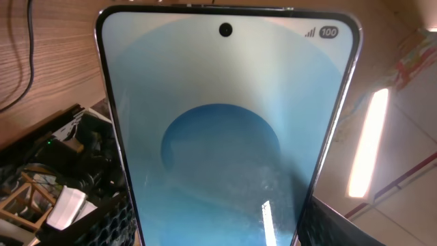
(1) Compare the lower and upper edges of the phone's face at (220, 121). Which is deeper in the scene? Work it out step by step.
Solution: Normal (right, down, forward): [-0.03, 0.45, -0.89]
Result: The lower edge.
